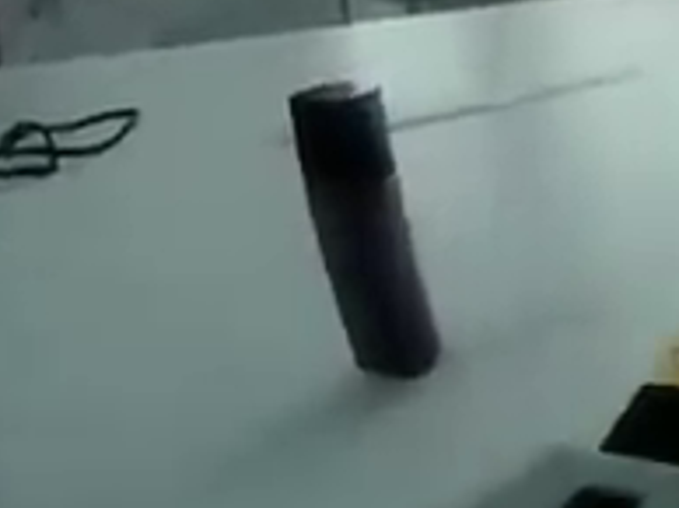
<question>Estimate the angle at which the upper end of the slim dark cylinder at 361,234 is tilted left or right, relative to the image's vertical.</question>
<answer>14 deg left</answer>
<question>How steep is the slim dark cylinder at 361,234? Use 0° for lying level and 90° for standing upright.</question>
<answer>80 deg</answer>
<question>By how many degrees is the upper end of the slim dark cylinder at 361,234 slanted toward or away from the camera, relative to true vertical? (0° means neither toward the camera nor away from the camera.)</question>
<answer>10 deg toward</answer>
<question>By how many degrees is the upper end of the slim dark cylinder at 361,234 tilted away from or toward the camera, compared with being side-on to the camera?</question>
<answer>32 deg toward</answer>
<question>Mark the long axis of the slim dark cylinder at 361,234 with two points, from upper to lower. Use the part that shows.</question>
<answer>332,85 and 406,379</answer>
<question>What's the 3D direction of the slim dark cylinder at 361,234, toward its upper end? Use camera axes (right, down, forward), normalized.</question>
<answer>[-0.20, -0.83, -0.52]</answer>
